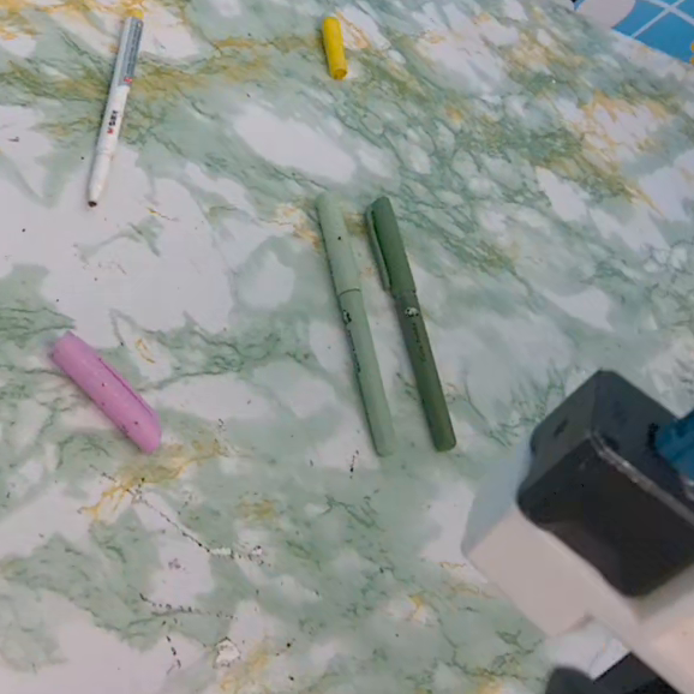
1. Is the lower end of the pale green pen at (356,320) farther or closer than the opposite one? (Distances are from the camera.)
closer
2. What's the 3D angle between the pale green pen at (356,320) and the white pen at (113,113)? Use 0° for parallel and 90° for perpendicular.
19 degrees
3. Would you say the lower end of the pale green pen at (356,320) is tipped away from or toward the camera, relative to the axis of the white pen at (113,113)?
away
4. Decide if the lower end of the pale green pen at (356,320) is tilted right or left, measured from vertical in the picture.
right
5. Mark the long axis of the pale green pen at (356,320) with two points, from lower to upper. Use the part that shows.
(387,454) and (326,192)
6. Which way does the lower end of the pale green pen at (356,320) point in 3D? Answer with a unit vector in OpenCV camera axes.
[0.21, 0.93, -0.29]
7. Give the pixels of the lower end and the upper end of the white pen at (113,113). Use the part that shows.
(91,205) and (137,17)
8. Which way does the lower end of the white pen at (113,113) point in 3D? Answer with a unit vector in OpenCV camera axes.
[-0.03, 0.86, -0.51]
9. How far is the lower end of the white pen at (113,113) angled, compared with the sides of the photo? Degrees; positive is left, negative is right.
14
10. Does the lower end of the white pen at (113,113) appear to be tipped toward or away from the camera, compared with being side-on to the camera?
toward
